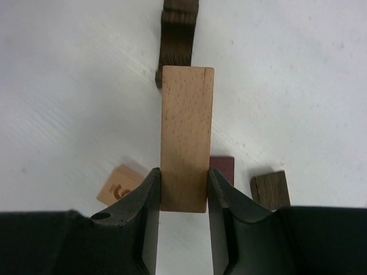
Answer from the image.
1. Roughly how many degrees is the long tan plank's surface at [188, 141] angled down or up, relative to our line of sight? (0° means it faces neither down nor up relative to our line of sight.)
10 deg down
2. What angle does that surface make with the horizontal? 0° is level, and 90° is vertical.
10 deg
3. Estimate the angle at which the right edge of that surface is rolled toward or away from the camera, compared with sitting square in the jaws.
4 deg away from the camera
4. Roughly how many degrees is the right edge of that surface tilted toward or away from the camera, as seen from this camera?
4 deg away from the camera
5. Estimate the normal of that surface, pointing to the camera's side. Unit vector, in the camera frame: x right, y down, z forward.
[0.05, 0.16, -0.99]
